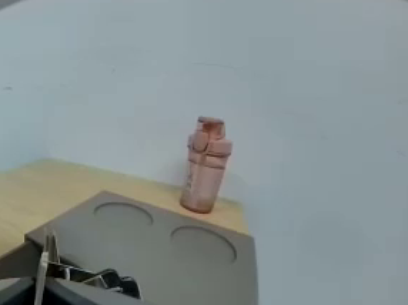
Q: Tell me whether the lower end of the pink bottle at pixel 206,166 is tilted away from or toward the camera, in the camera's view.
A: away
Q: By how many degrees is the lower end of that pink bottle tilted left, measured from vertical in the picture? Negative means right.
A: 10
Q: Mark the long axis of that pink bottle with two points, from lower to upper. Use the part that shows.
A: 196,212 and 213,117
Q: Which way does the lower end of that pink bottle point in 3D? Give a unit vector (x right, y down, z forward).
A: x=-0.15, y=0.97, z=0.20
